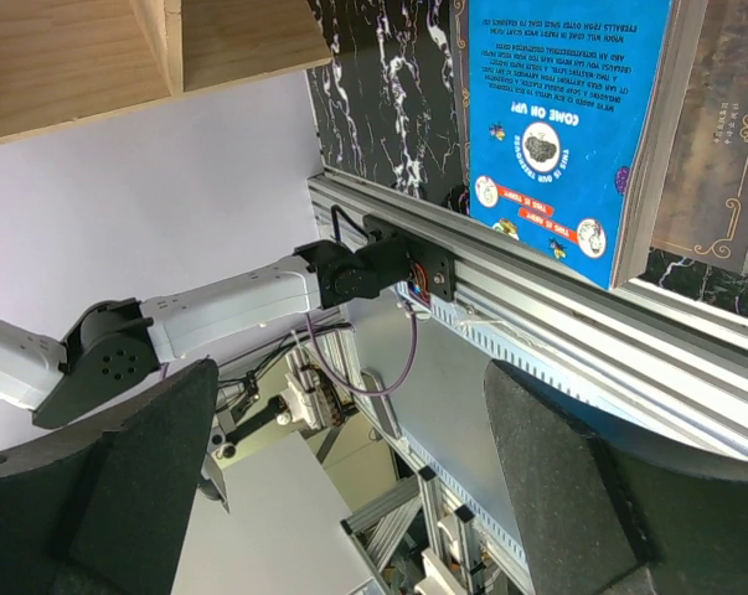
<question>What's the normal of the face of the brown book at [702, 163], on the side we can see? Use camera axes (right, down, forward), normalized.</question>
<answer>x=-0.84, y=0.39, z=-0.37</answer>
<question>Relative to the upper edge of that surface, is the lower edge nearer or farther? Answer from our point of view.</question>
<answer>farther</answer>
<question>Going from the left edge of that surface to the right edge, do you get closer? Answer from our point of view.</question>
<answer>yes</answer>
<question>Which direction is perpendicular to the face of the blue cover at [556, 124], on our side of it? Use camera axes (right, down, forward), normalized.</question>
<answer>x=-0.86, y=0.37, z=-0.34</answer>
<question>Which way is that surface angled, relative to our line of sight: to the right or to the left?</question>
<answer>to the left</answer>
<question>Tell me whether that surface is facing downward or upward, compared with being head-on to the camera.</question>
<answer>downward</answer>
